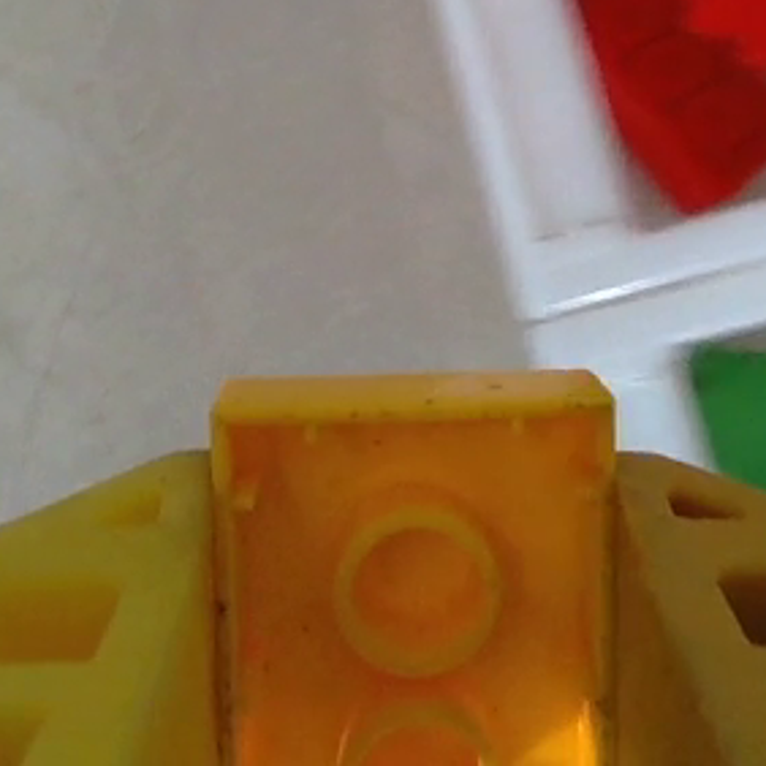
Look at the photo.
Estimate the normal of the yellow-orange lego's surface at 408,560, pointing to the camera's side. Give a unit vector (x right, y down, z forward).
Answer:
x=0.02, y=0.30, z=-0.96
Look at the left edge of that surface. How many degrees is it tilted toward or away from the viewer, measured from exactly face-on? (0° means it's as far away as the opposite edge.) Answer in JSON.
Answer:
{"direction": "toward", "degrees": 2}
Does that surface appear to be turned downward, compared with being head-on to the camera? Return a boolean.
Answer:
true
